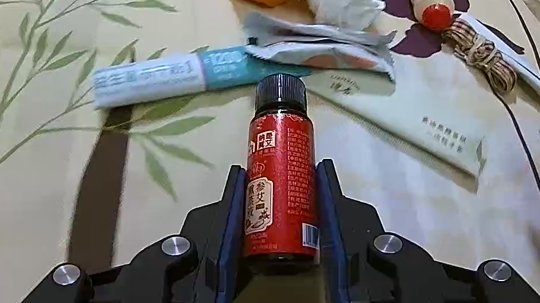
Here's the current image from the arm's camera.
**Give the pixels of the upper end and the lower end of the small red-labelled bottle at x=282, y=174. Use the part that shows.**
x=280, y=73 and x=283, y=273

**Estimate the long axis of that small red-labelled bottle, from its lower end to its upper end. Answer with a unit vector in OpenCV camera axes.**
x=0.00, y=-0.88, z=0.48

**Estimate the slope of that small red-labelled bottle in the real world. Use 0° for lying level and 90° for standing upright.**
1°

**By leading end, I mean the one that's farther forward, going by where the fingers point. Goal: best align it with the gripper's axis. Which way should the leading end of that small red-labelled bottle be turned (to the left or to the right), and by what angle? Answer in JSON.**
{"turn": "right", "degrees": 1}

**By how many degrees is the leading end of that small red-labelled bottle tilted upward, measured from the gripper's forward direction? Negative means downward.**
36

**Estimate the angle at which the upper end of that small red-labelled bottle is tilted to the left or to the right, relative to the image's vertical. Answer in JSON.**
{"direction": "left", "degrees": 1}

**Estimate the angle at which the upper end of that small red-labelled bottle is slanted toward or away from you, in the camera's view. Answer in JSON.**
{"direction": "away", "degrees": 27}

